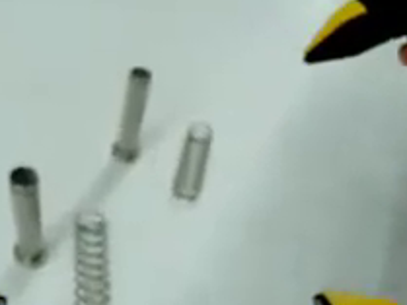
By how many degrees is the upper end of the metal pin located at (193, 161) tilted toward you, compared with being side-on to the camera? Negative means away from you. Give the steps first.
Ends: upper (202, 123); lower (184, 199)
Axis, lower to upper (right, down, forward): [0.19, -0.84, 0.51]
Result: -30
